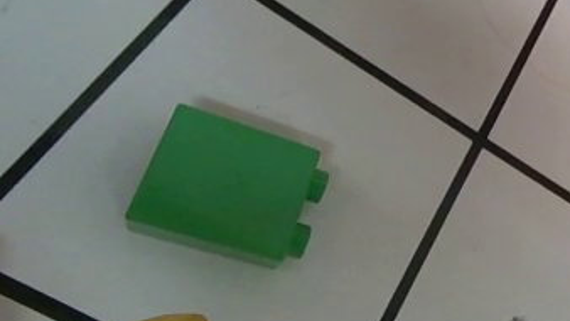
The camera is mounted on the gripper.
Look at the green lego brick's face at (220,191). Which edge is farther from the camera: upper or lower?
Upper
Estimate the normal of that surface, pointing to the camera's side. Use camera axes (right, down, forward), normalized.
[0.14, -0.26, -0.95]
